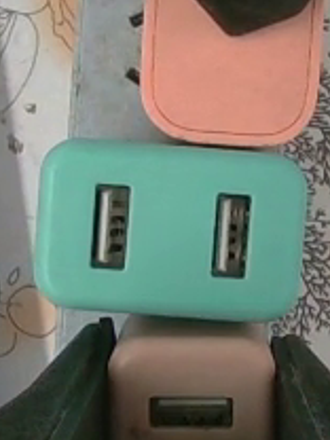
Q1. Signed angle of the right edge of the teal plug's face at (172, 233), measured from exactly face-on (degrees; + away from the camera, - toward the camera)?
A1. -2

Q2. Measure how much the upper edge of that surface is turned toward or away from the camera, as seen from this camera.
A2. Toward the camera by 2 deg.

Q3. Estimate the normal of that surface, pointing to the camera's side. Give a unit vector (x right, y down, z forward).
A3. [-0.04, 0.01, -1.00]

